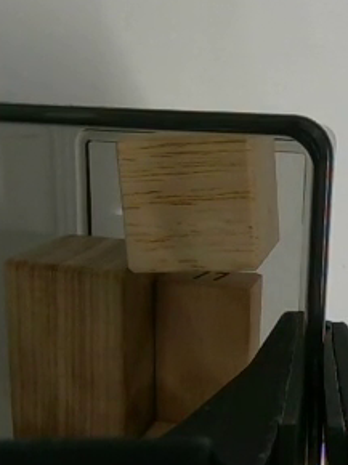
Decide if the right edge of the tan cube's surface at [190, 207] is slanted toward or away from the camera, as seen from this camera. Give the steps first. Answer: Normal (right, down, forward): x=-0.28, y=0.14, z=-0.95
Result: Toward.
